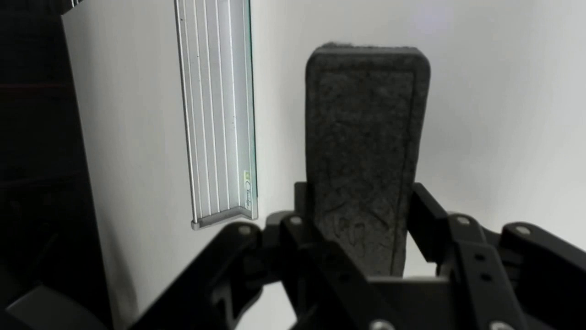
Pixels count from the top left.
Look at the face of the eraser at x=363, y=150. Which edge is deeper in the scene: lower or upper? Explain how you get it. Normal (right, down, forward): (-0.09, 0.34, -0.94)
Result: Lower.
